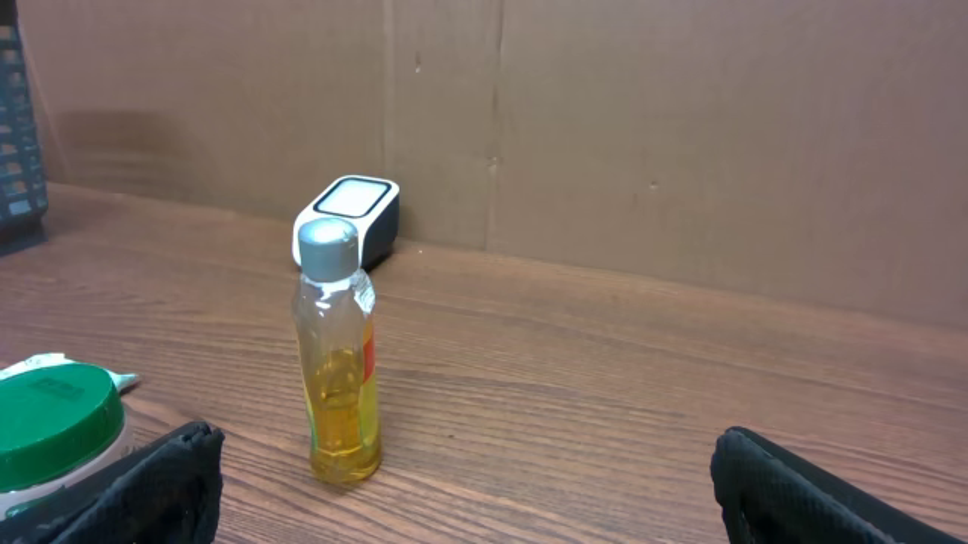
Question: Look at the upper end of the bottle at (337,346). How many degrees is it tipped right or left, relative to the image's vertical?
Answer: 5 degrees left

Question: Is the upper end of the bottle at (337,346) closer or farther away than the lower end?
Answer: closer

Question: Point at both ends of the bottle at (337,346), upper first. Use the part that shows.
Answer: (325,218) and (350,481)

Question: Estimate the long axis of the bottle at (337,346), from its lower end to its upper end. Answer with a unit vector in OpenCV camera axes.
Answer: [0.02, -0.94, -0.34]

